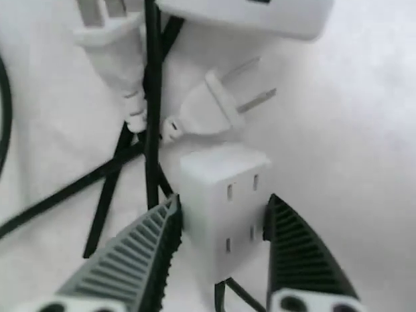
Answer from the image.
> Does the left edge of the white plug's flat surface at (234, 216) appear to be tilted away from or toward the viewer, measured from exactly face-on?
Toward
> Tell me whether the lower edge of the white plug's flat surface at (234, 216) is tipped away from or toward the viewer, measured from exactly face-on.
Away
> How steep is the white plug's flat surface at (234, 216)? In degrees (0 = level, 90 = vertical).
34°
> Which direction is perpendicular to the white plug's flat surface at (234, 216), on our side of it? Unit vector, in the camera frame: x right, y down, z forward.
x=0.55, y=0.33, z=-0.77
